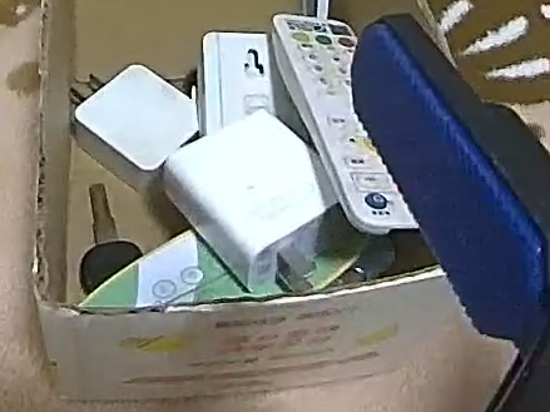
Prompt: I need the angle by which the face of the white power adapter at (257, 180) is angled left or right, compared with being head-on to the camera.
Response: right by 1°

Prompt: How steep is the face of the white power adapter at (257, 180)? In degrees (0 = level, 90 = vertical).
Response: 3°

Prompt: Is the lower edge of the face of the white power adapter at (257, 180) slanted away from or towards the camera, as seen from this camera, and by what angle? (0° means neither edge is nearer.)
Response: towards by 38°

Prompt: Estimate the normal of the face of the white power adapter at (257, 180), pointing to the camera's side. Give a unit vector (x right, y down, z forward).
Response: (0.03, -0.59, -0.81)

